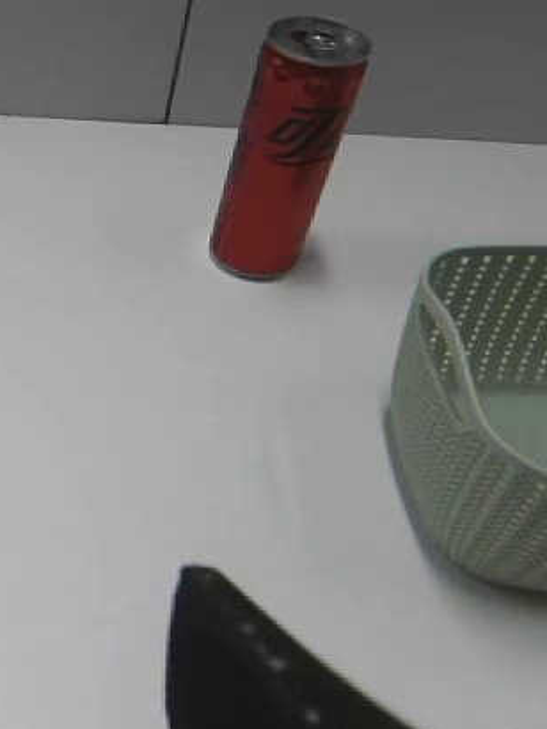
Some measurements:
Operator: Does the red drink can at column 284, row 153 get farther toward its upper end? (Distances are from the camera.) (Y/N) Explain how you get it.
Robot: Ends: upper column 324, row 18; lower column 247, row 276
Axis, lower to upper (right, down, forward): [0.24, -0.73, -0.64]
Result: N
